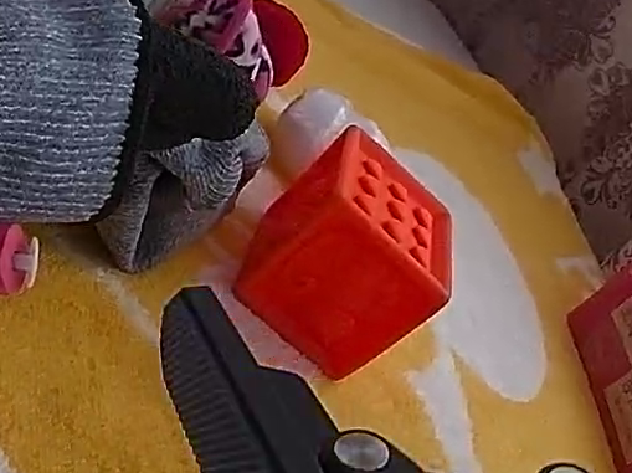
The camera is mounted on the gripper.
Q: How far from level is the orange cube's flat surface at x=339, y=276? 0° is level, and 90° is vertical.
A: 88 degrees
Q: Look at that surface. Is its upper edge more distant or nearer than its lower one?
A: nearer
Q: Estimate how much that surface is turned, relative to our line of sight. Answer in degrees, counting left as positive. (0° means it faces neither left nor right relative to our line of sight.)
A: 7
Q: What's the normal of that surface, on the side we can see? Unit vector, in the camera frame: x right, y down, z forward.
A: [-0.12, 0.51, -0.85]
